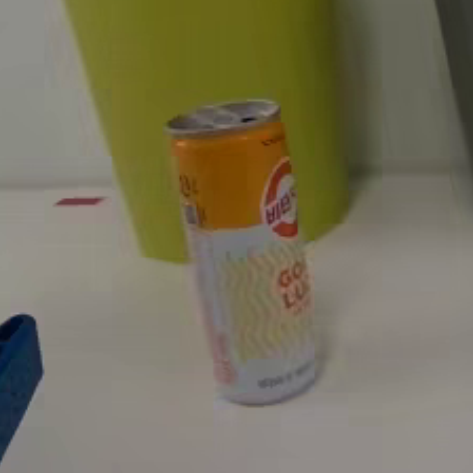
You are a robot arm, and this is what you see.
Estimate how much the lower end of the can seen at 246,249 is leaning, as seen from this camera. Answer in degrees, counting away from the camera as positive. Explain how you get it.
Ends: lower 274,401; upper 219,104
Axis, upper to lower (right, down, forward): x=0.18, y=0.92, z=0.34
Result: 22
